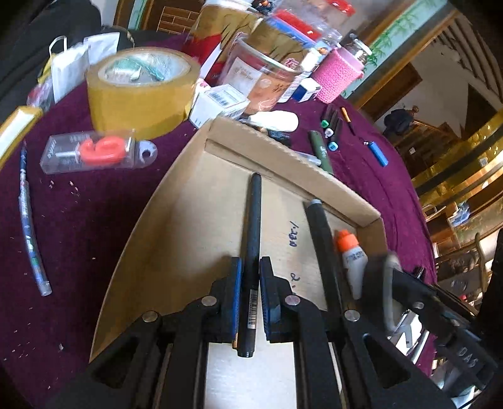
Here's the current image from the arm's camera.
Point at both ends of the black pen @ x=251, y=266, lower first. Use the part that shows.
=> x=245, y=357 and x=256, y=173
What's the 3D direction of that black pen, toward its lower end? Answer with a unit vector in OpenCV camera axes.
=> [-0.05, 0.80, -0.60]
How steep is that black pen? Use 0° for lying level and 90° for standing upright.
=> 5 degrees.
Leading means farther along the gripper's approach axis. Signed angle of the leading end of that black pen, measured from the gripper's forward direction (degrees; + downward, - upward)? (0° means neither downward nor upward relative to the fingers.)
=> -40
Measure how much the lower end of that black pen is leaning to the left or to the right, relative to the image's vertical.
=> To the left by 3 degrees.
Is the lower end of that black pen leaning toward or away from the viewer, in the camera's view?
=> Toward the viewer.
